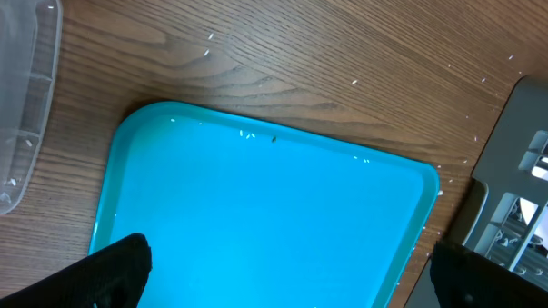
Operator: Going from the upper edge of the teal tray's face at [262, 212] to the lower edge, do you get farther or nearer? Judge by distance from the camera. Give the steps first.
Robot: Normal (right, down, forward): x=0.33, y=0.34, z=-0.88
Result: Farther.
